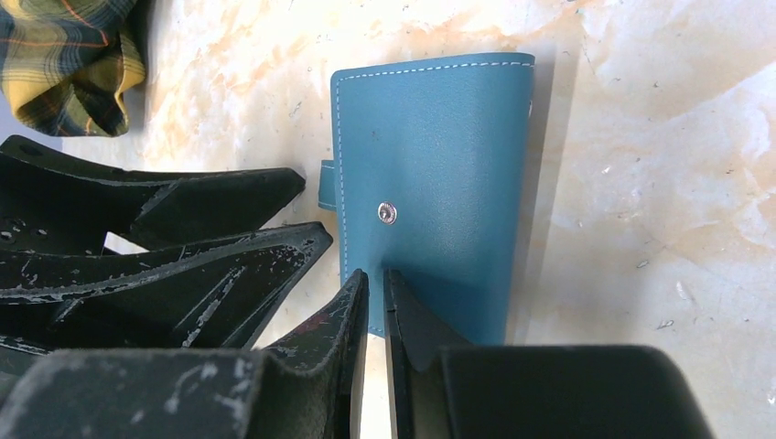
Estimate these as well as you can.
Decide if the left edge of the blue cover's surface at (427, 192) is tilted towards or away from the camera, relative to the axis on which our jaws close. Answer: Away from the camera.
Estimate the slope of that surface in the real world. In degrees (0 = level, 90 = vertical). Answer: 7 deg.
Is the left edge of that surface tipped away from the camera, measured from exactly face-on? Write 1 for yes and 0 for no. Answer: 1
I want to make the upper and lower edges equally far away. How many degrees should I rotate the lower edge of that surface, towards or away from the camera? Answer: Turn it 7 deg towards the camera.
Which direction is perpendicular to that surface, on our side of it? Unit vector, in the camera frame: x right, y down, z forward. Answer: [-0.61, 0.16, -0.78]
